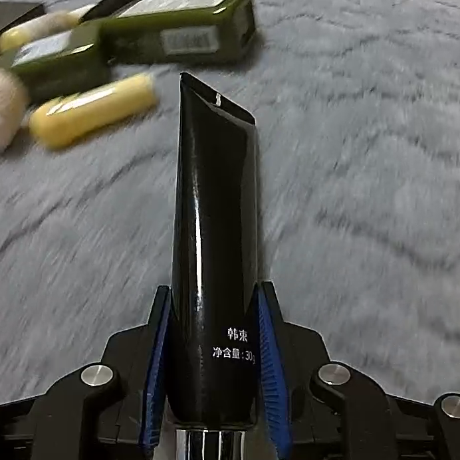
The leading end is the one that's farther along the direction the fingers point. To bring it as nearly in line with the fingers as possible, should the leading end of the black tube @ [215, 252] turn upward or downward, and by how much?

turn it 39° down

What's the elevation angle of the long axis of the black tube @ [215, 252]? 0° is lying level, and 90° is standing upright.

7°

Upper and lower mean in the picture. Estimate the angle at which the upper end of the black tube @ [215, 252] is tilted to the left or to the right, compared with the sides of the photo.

3° right

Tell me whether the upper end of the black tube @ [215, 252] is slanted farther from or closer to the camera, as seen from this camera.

farther

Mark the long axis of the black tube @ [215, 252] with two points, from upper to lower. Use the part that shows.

[223, 74] and [207, 429]

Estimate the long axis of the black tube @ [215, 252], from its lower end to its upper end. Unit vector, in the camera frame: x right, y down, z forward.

(0.02, -0.84, 0.53)

